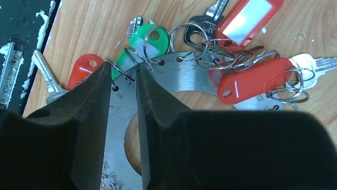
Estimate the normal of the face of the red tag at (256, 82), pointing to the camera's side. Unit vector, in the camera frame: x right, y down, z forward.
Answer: (0.34, 0.55, -0.77)
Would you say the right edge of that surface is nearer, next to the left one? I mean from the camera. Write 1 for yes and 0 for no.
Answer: 0
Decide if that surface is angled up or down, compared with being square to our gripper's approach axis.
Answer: Up
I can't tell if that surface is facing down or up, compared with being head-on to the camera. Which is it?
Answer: Down
